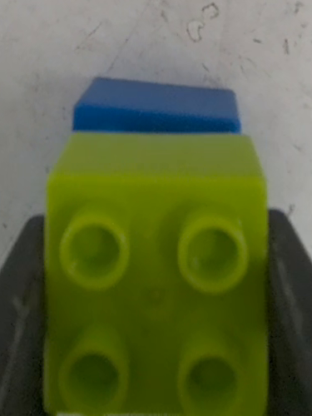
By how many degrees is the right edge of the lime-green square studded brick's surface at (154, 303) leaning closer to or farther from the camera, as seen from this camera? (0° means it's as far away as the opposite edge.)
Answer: Farther from the camera by 2°
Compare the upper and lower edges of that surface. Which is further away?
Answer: The lower edge
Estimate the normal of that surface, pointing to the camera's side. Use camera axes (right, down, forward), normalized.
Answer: (0.03, 0.35, -0.94)
